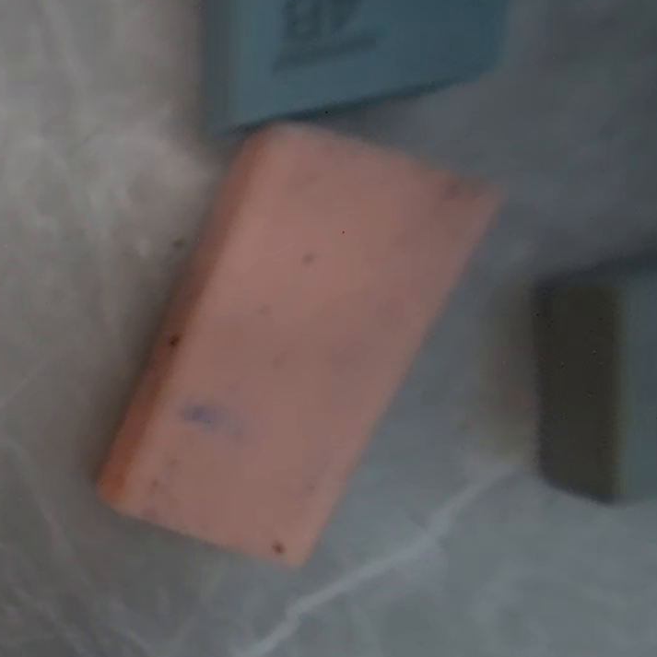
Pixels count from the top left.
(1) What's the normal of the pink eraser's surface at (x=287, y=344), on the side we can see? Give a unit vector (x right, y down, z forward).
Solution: [0.48, 0.11, -0.87]
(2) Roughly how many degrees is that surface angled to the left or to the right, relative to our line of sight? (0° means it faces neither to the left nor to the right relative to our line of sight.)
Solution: 27° right.
